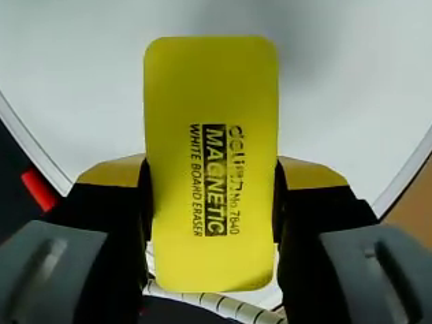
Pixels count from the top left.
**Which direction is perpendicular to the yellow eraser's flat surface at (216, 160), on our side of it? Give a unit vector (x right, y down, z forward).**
[0.08, 0.20, -0.98]

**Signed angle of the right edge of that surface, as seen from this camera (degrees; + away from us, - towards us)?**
5

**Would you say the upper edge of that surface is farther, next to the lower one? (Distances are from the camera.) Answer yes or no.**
no

